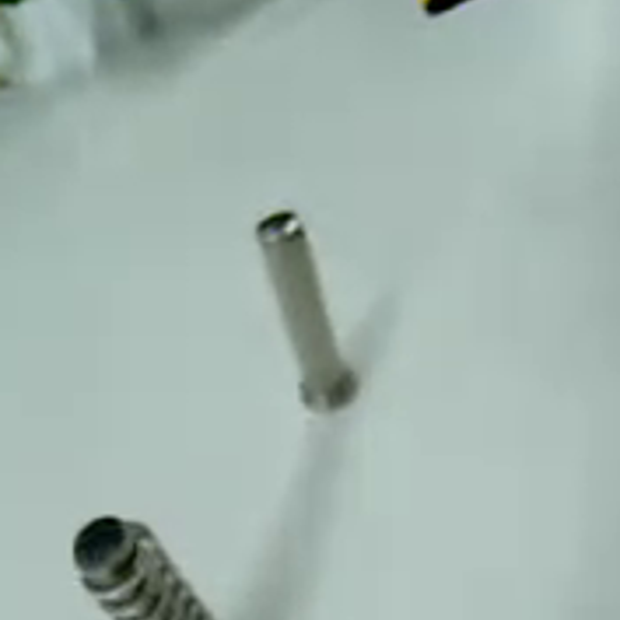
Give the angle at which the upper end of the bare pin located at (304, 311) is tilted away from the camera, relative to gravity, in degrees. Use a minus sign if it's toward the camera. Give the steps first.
Ends: upper (275, 211); lower (334, 410)
Axis, lower to upper (right, down, forward): [-0.23, -0.77, -0.60]
Up: [-0.23, -0.77, -0.60]
Result: 0
